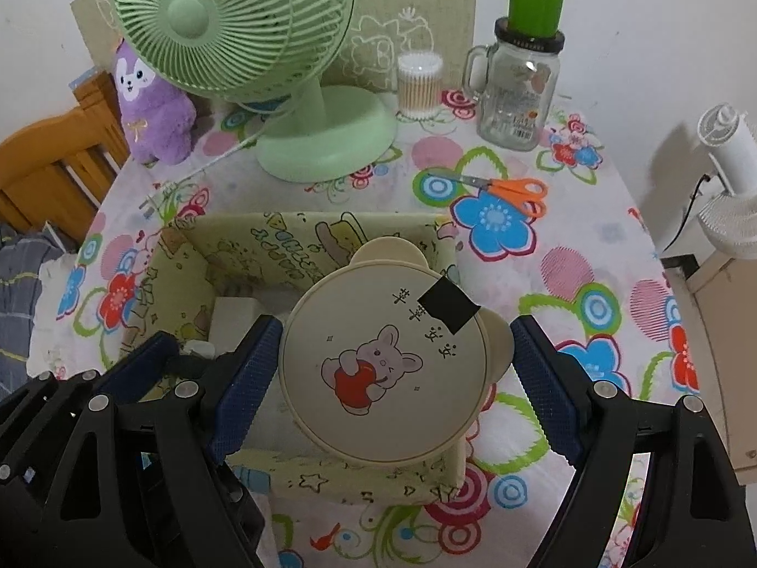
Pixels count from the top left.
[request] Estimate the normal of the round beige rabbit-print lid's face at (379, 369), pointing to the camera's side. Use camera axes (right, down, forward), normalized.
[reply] (-0.10, -0.22, -0.97)
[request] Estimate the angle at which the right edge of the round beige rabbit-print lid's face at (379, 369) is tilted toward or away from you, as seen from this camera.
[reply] 6 deg toward me.
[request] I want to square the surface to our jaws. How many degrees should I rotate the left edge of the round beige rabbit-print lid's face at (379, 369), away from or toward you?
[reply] Turn it 3 deg toward me.
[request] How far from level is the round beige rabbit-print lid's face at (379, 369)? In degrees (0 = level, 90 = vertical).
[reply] 14 deg.
